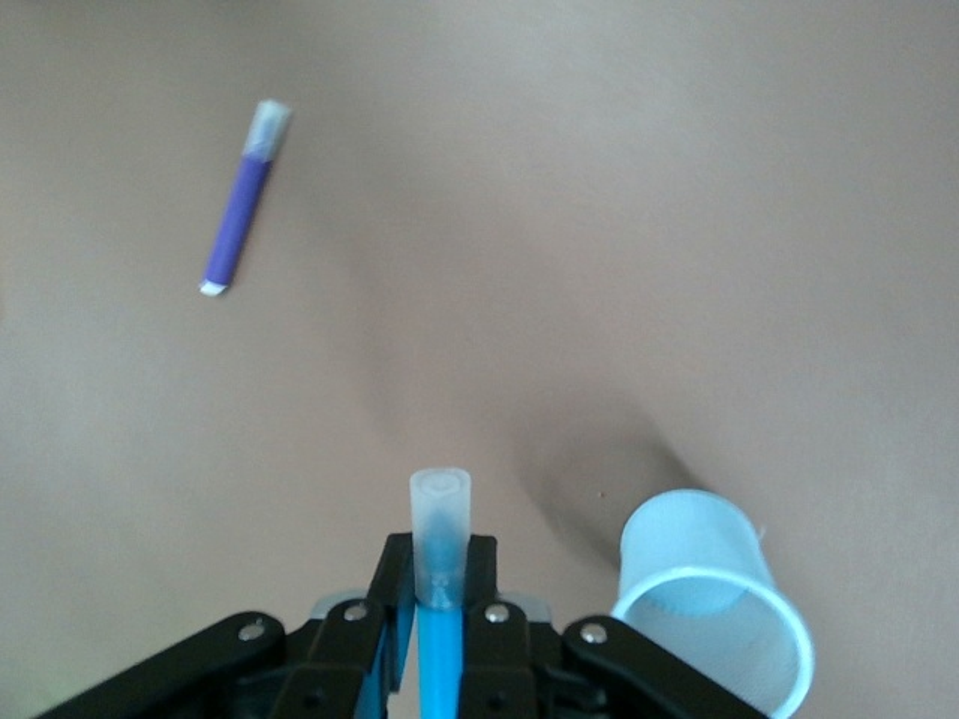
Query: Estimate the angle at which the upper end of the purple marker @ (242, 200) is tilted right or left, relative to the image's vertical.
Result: 18° right
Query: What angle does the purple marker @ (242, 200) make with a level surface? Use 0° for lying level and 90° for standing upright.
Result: 1°
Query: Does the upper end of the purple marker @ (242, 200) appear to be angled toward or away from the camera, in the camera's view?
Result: toward
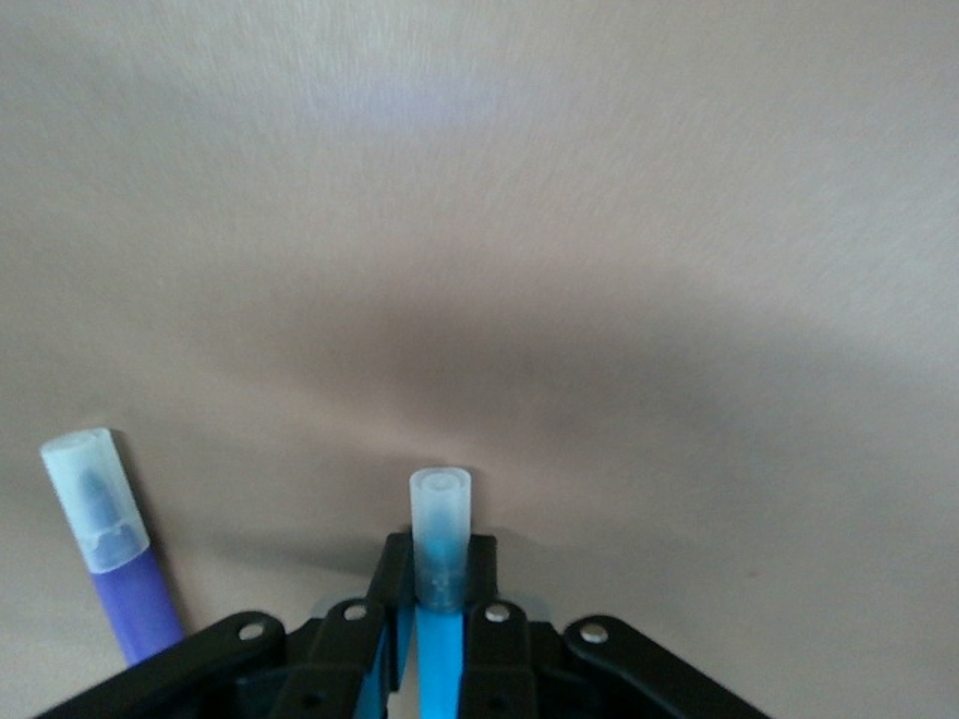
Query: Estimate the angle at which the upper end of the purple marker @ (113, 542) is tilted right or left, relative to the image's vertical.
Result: 23° left
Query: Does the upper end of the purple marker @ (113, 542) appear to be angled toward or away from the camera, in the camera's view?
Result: toward
